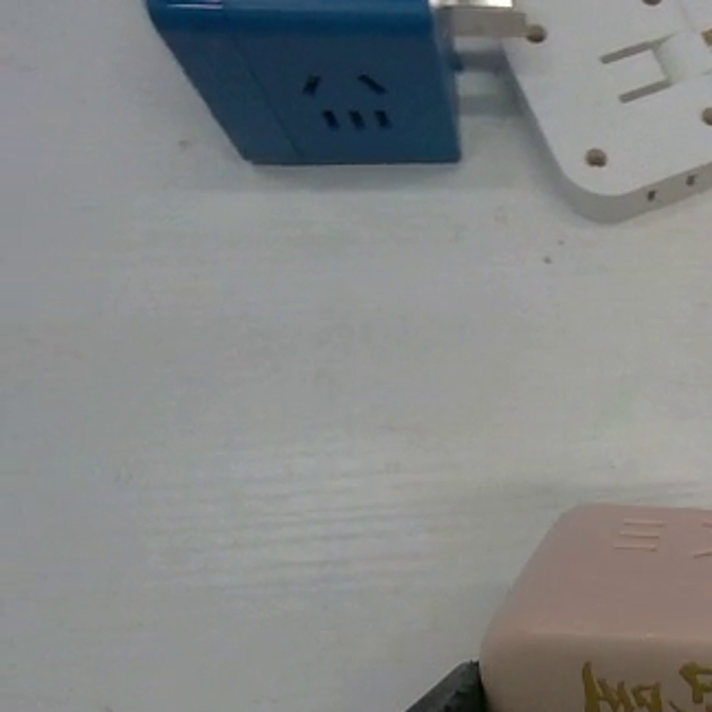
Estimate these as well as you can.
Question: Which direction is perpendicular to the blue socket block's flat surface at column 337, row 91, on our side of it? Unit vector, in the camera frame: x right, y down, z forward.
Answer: x=0.02, y=0.94, z=-0.34

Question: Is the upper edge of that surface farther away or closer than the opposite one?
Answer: closer

